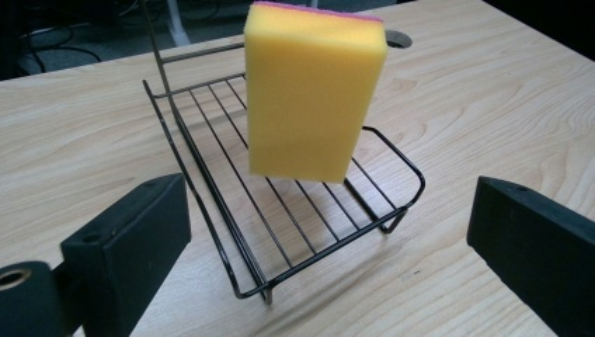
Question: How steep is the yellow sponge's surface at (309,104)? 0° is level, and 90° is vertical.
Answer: 87°.

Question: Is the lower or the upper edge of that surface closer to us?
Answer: The upper edge.

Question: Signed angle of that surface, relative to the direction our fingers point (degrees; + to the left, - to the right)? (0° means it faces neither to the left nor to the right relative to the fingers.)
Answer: 4

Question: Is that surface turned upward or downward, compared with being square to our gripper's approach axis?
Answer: Downward.

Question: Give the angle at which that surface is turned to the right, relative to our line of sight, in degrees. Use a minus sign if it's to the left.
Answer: -2

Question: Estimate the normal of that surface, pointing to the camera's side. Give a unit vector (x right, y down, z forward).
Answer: x=-0.06, y=0.76, z=-0.65

